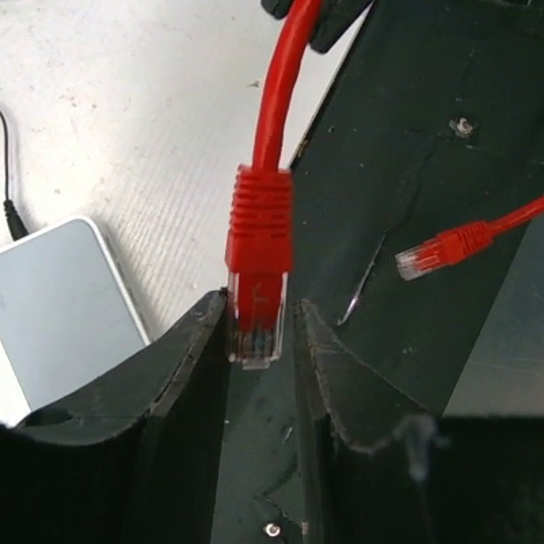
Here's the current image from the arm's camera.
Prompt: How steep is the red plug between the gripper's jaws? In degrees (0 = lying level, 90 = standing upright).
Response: 15°

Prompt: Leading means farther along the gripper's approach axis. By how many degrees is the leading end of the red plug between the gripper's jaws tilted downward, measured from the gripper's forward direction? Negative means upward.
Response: -49

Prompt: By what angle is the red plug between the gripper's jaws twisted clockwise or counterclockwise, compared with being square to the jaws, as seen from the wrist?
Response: 2° CW

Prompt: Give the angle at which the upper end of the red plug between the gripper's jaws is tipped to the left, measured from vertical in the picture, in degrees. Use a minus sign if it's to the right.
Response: -1

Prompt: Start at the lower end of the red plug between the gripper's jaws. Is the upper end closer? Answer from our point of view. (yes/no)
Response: yes

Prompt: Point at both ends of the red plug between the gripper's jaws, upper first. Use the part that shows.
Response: [261, 166] and [257, 368]

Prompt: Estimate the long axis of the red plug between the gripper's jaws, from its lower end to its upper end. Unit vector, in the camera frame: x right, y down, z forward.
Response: (0.02, -0.97, -0.23)

